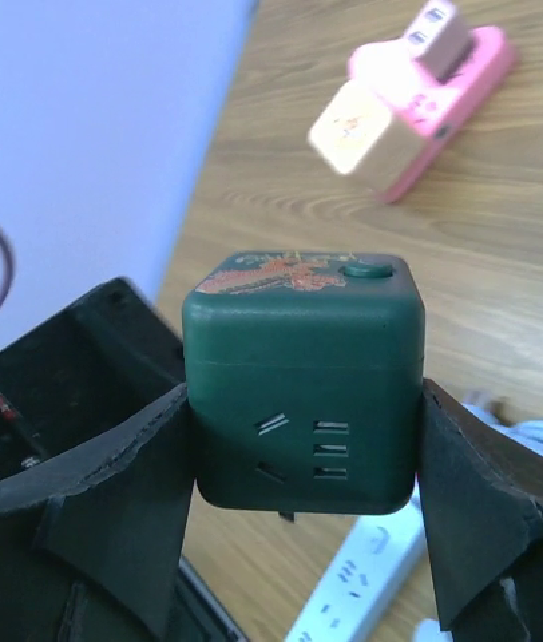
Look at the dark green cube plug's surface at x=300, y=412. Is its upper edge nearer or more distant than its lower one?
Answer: nearer
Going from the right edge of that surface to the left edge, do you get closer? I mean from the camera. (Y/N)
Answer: N
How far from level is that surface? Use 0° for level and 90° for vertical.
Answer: 50°
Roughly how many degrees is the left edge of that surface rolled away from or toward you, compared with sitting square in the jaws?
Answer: 4° away
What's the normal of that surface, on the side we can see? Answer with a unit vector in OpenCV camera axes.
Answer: [-0.18, 0.32, -0.93]
